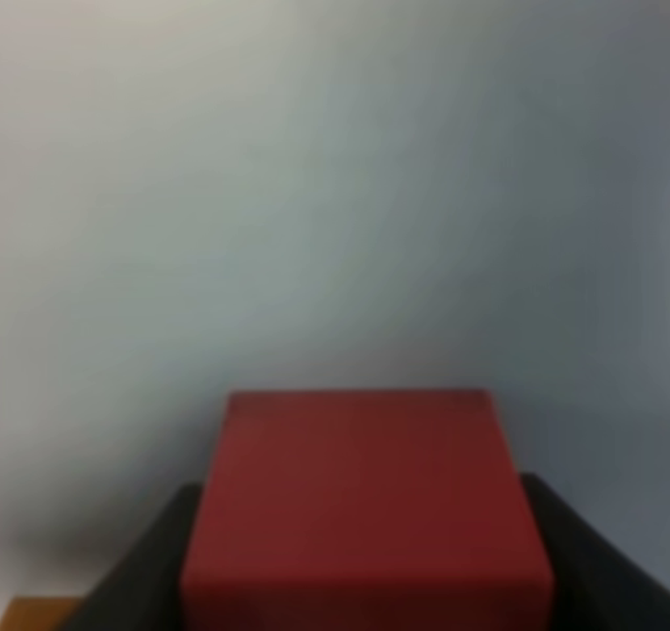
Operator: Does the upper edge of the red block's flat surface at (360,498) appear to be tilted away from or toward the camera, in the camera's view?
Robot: away from the camera
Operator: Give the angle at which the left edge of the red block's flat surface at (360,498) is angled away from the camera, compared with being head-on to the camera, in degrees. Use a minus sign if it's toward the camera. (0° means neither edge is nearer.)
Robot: -2
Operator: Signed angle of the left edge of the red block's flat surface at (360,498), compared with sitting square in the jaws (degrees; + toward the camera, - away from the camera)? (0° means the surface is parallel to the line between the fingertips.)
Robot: 0
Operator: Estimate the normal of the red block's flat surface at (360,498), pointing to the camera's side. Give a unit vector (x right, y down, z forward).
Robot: x=0.00, y=-0.85, z=-0.52
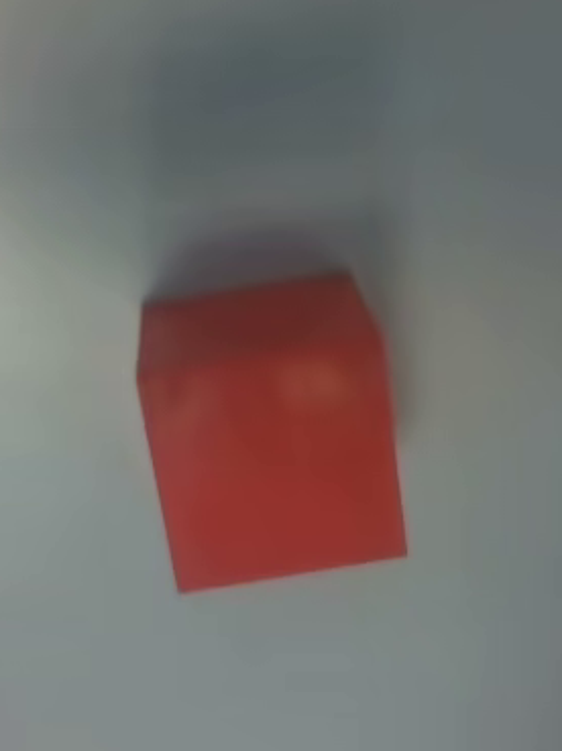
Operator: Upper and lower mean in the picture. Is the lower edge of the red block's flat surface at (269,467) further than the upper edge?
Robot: yes
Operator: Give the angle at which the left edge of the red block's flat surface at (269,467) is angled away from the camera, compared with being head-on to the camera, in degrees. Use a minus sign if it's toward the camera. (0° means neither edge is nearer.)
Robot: -6
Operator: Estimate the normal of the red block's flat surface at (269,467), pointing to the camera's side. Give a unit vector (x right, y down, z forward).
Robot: x=0.10, y=0.33, z=-0.94
